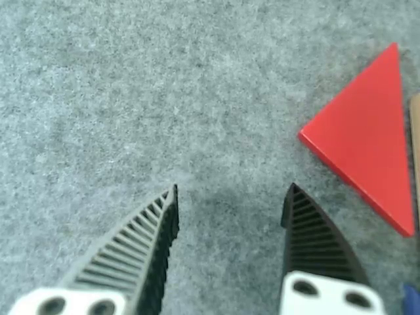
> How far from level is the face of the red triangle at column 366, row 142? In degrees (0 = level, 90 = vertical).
1°
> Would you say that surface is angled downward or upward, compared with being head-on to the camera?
up
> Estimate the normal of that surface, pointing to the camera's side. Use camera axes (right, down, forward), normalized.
x=-0.05, y=-0.22, z=-0.97
